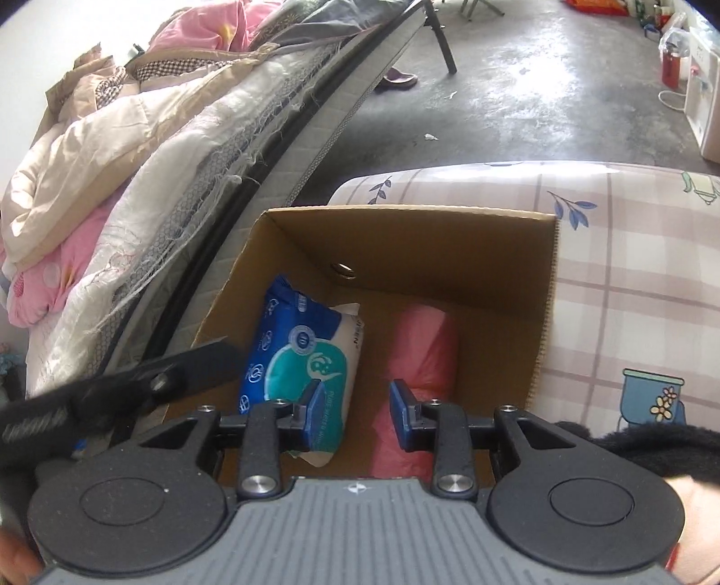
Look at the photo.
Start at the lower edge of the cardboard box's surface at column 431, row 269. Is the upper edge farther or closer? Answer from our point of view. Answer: closer
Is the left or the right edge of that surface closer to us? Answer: the right edge
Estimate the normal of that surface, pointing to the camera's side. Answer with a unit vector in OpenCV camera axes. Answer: (-0.39, 0.84, -0.37)
